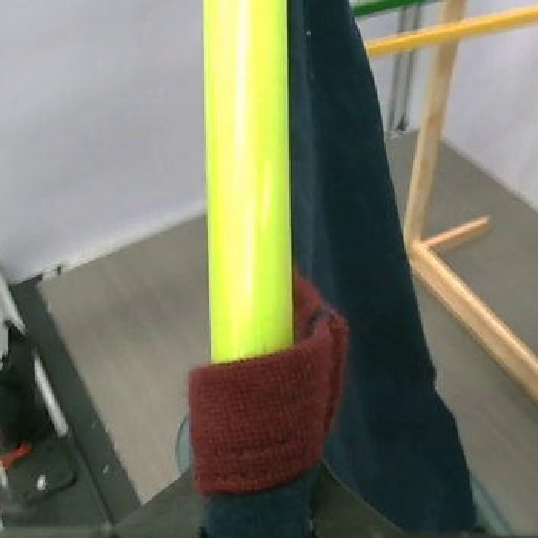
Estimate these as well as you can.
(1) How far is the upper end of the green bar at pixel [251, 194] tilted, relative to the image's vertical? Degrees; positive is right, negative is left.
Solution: -1
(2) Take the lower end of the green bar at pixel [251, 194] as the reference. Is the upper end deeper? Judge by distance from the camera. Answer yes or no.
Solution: yes
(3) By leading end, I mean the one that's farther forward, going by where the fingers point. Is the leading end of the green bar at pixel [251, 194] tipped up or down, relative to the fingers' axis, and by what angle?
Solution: 43 degrees up
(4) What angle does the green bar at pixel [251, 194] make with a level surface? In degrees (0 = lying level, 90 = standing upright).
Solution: 39 degrees
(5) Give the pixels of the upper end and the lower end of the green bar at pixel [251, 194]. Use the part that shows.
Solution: [249, 0] and [253, 361]
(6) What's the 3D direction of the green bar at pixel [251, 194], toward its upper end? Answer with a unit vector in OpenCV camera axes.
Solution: (-0.01, -0.99, 0.11)
